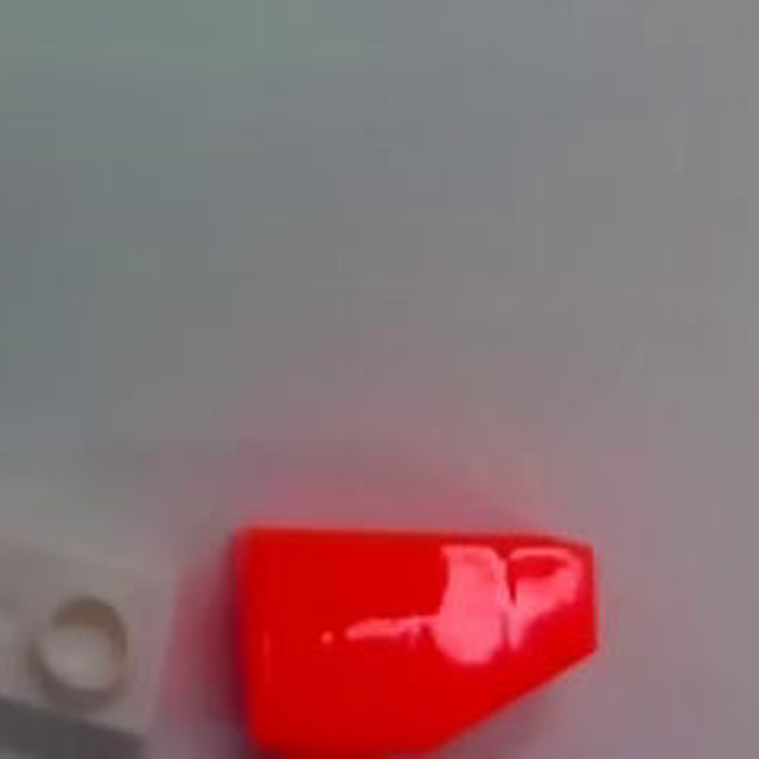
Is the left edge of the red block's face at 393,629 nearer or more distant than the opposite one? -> Nearer
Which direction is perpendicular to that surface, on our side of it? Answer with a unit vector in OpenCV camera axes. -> (0.14, -0.08, -0.99)
